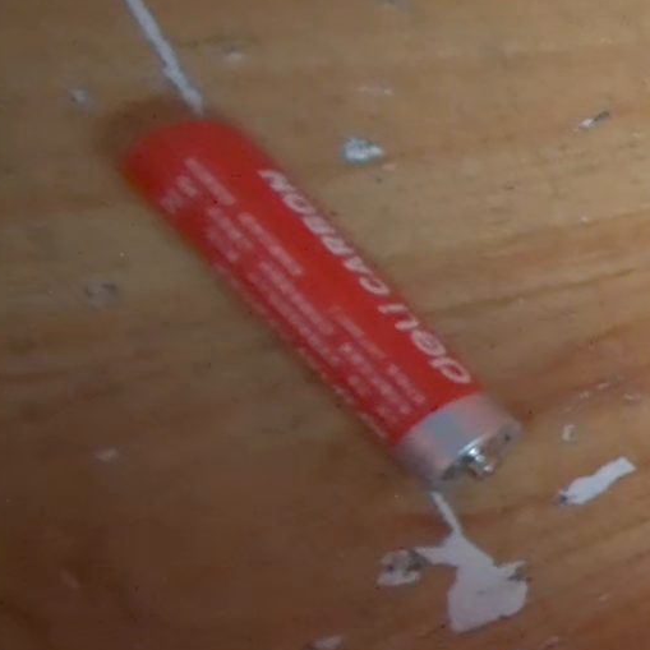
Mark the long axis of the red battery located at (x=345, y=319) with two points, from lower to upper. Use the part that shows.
(x=491, y=470) and (x=161, y=127)
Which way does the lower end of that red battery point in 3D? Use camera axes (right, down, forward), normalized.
x=0.57, y=0.74, z=-0.37
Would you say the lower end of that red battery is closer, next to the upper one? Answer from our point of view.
Yes.
